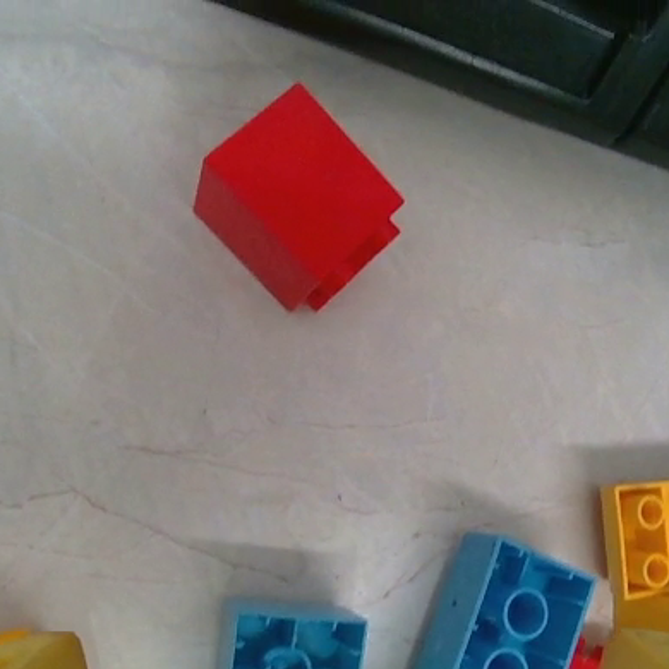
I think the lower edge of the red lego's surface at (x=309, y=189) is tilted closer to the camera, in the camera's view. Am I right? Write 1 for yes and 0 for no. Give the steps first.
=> Normal (right, down, forward): x=0.26, y=-0.19, z=-0.95
Result: 1
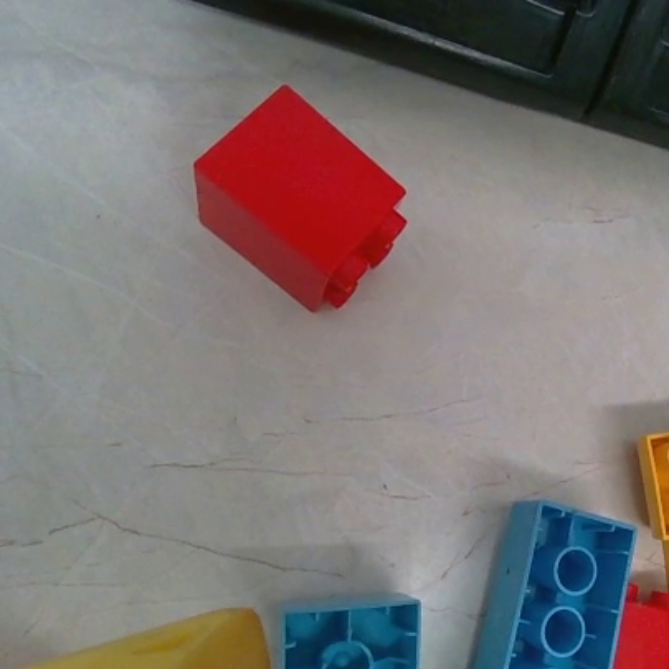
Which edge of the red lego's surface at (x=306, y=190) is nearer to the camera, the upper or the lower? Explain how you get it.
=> Normal (right, down, forward): x=0.12, y=-0.24, z=-0.96
Result: lower
